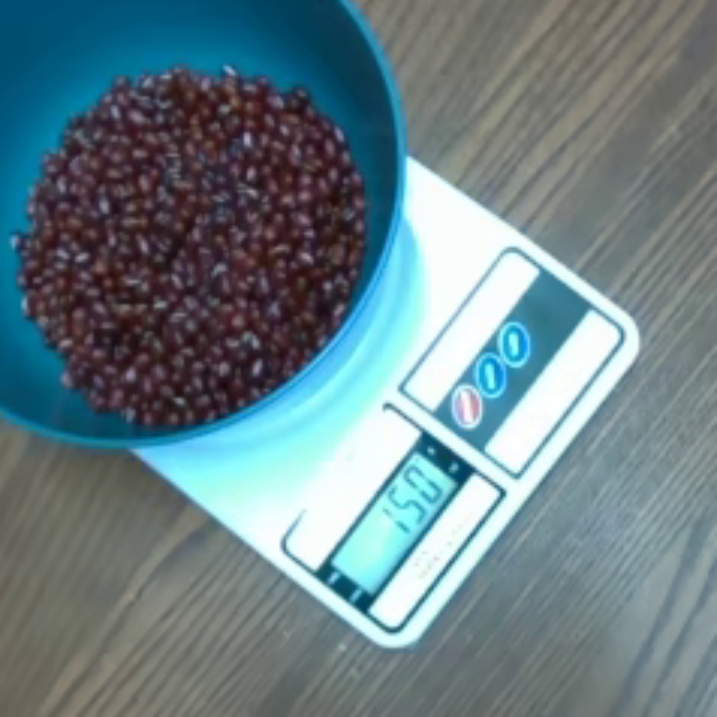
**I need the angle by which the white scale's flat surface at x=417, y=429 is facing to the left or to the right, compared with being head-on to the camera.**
to the left by 1 deg

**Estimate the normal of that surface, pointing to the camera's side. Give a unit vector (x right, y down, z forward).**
[-0.08, -0.18, -0.98]

